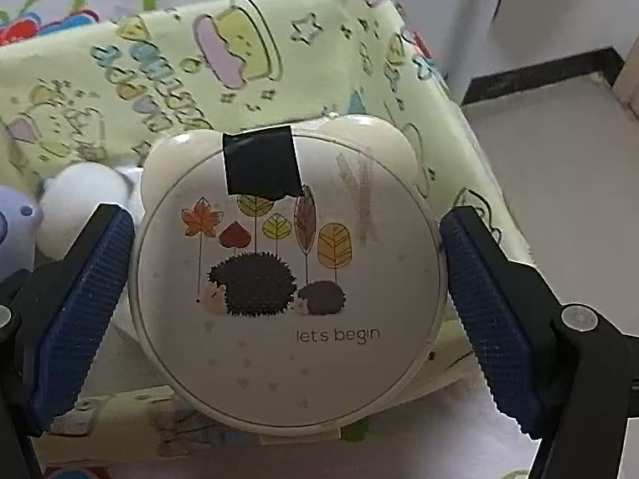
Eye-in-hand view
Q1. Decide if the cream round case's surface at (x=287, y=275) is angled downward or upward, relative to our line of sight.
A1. up

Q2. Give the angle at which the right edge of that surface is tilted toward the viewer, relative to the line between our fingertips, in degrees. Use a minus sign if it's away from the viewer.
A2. 3

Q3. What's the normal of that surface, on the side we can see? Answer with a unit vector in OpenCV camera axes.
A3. [0.01, -0.22, -0.98]

